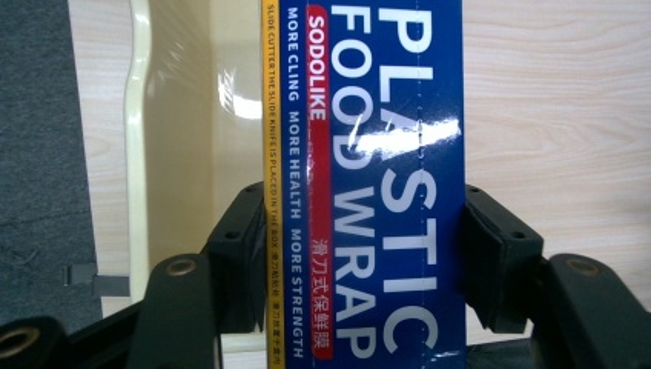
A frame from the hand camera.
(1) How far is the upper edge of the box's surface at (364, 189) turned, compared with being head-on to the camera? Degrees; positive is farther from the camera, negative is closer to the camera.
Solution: 0
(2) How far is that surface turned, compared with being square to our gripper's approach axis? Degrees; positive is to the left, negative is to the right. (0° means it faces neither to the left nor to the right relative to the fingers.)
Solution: -5
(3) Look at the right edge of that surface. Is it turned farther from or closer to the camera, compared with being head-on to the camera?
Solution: farther from the camera
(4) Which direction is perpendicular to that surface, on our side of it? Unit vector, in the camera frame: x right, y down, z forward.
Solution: [0.08, -0.01, -1.00]
